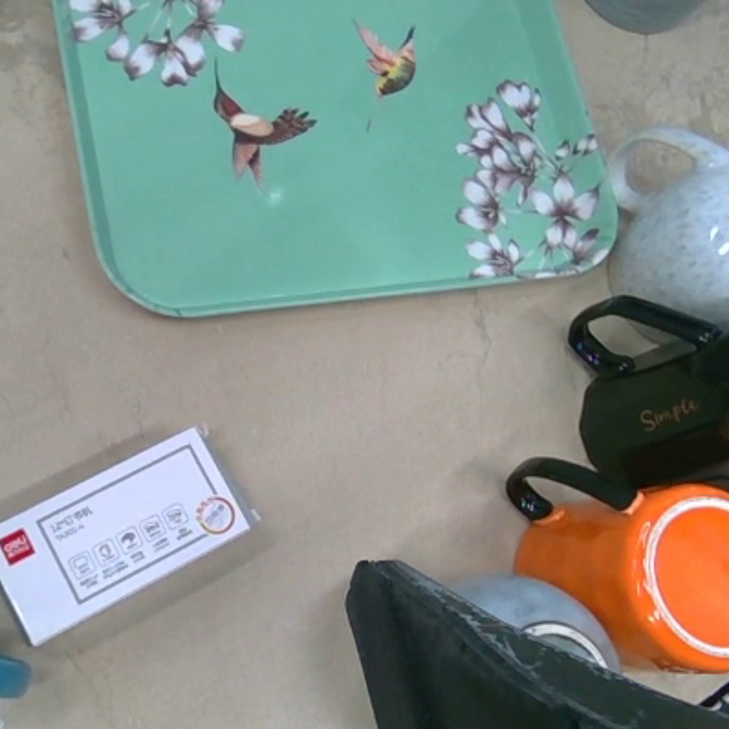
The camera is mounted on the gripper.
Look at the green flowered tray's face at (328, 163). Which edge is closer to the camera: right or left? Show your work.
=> Normal (right, down, forward): (0.37, -0.31, -0.88)
Result: the left edge
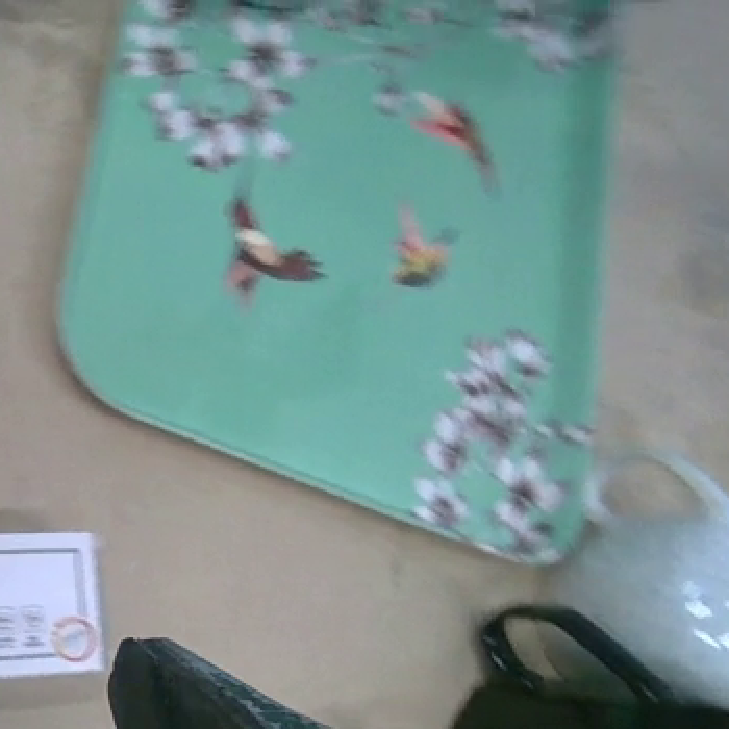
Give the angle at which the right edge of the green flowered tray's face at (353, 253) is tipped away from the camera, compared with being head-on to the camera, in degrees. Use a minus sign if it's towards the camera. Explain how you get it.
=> Normal (right, down, forward): (0.68, -0.28, -0.68)
Result: 45
